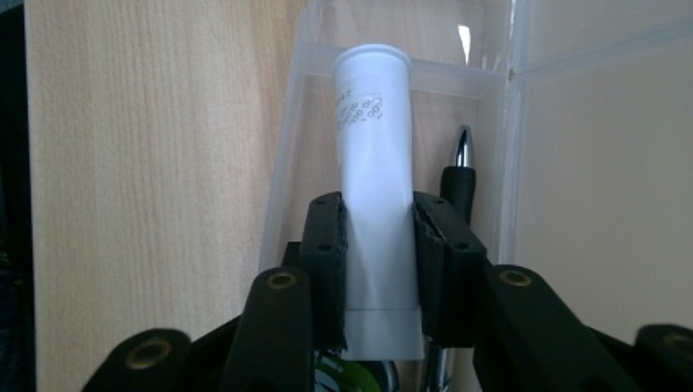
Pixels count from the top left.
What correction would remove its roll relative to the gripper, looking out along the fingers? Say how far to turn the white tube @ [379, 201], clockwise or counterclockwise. Turn it 1 degree clockwise.
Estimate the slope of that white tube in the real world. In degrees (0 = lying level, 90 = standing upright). 4 degrees.
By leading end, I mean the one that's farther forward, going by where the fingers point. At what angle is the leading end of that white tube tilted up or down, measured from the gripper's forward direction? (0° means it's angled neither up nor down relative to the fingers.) 60 degrees up.
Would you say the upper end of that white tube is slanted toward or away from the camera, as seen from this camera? Away from the camera.
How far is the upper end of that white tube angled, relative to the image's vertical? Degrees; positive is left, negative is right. 2
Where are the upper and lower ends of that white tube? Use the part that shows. [374, 44] and [384, 360]
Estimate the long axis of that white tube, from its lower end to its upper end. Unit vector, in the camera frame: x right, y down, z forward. (-0.01, -0.98, 0.20)
